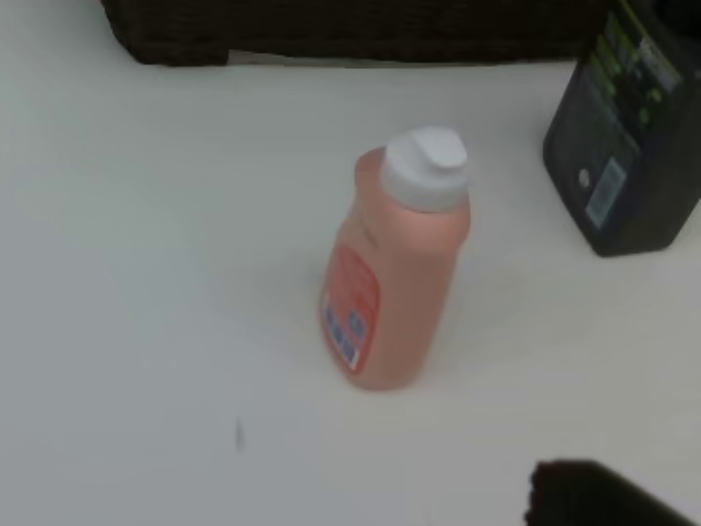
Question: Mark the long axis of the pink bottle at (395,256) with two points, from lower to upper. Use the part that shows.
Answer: (358,386) and (433,125)

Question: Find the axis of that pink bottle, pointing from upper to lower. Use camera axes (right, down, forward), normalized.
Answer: [-0.17, 0.69, 0.70]

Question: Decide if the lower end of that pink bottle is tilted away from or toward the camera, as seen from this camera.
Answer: away from the camera

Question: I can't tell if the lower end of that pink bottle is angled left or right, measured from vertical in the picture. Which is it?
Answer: left

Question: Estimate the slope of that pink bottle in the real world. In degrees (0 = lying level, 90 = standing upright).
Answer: 85 degrees

